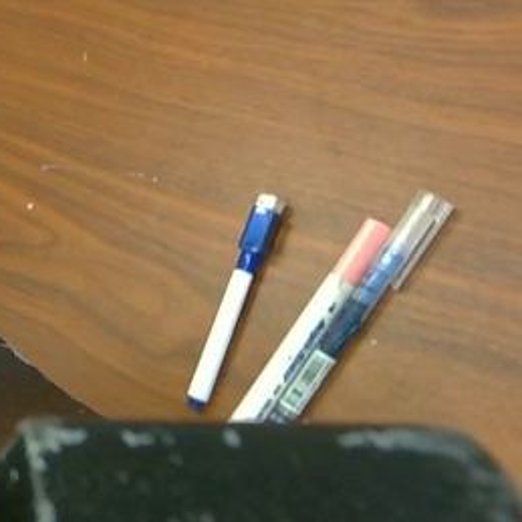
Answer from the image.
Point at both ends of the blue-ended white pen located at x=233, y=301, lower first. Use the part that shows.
x=192, y=408 and x=273, y=195

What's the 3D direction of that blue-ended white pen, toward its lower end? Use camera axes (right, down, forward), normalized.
(-0.34, 0.94, -0.06)

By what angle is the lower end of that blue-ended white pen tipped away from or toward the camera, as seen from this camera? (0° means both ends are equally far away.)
0 deg.

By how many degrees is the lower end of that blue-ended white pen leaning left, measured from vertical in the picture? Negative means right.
21

